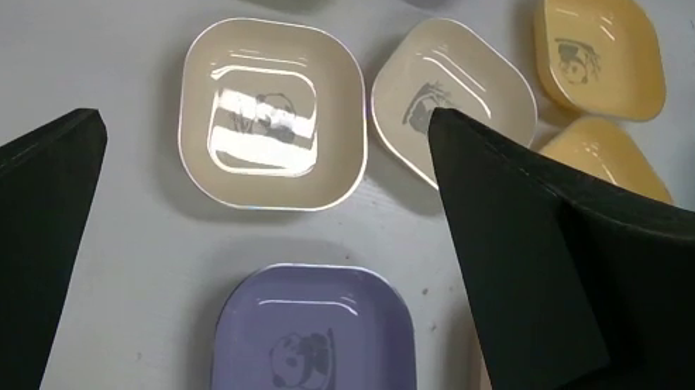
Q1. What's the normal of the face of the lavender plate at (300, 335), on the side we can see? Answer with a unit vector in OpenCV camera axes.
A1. [0.40, -0.07, -0.91]

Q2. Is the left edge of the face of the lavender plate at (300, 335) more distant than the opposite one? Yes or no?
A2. No

